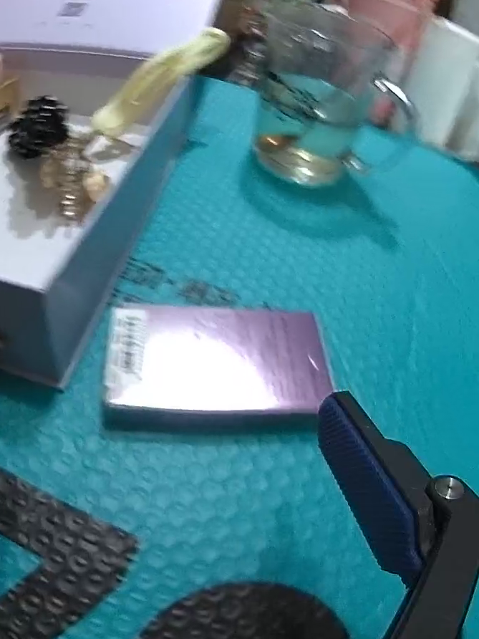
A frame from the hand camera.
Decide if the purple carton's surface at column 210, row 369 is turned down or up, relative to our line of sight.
up
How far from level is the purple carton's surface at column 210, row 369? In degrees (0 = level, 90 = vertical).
1°
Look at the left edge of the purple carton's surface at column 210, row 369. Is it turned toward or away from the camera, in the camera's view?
toward
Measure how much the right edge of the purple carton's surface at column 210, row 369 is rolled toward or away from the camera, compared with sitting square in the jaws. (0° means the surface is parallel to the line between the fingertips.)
2° away
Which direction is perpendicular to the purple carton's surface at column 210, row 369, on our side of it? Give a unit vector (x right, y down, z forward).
[0.18, -0.61, -0.77]
